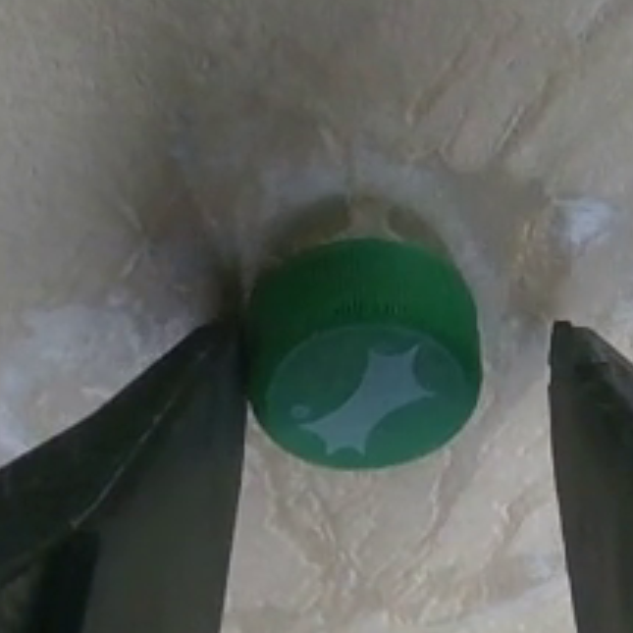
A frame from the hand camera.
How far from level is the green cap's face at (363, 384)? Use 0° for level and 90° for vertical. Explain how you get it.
Normal (right, down, forward): x=0.04, y=0.61, z=-0.79
Up: x=0.02, y=0.65, z=-0.76
Result: 3°.
